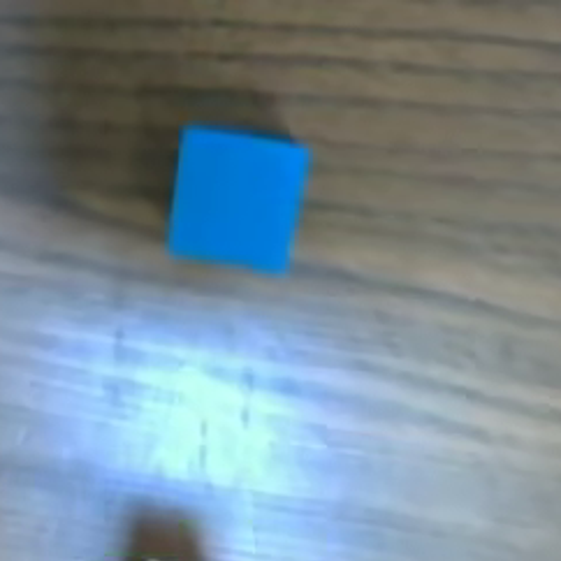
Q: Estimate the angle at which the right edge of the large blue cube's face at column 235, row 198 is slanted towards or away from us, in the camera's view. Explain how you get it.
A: Normal (right, down, forward): x=0.06, y=0.17, z=-0.98
Result: 0 degrees
